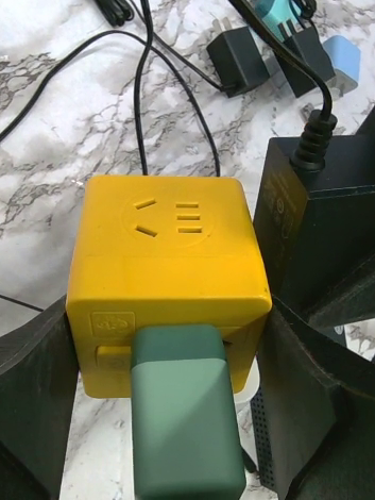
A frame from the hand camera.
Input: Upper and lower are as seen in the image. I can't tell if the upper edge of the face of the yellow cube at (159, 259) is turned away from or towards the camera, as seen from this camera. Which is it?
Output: Away
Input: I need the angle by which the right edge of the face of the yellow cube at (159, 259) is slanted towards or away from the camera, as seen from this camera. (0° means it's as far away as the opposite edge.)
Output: 2 deg away
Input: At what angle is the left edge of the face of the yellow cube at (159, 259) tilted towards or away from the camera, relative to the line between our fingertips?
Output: 5 deg towards
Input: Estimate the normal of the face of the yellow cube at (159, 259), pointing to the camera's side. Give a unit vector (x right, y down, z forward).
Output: [0.08, -0.68, -0.73]
